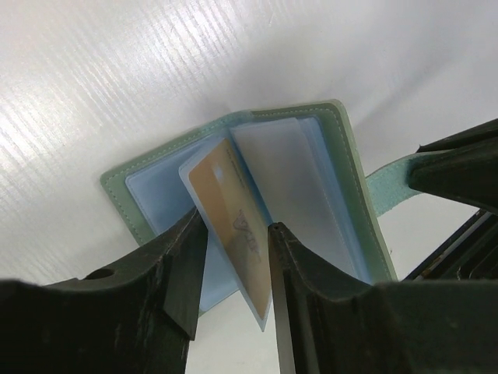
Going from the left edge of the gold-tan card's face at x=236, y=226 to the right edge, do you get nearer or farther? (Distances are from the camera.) Farther
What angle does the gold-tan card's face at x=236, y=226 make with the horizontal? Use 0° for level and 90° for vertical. 49 degrees
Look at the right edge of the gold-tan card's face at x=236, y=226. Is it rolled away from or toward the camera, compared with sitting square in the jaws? Away
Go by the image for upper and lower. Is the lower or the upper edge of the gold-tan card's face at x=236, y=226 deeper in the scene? Upper
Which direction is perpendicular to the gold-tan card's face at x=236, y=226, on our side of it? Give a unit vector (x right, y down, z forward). [0.88, -0.24, -0.41]
